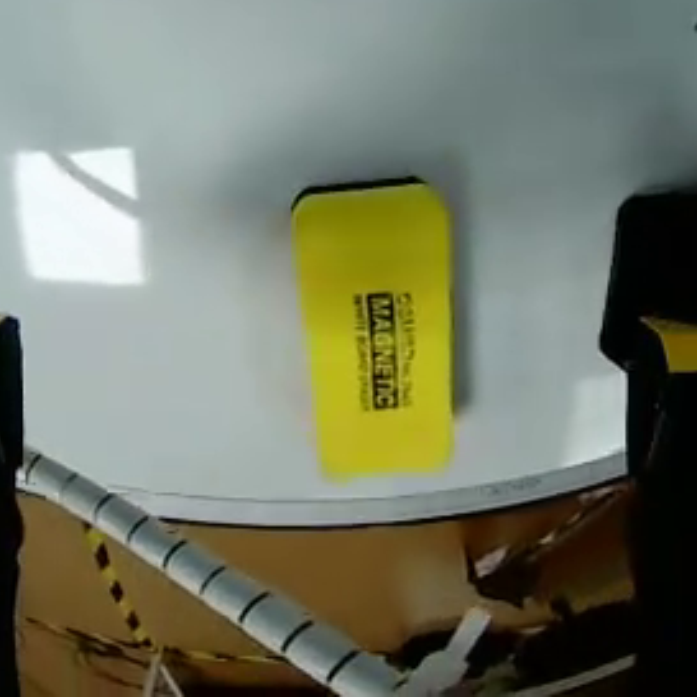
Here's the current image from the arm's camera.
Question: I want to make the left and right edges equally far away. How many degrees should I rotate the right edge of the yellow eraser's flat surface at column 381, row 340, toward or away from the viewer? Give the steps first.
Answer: Normal (right, down, forward): (0.02, 0.45, -0.89)
Result: turn it toward the viewer by 5 degrees

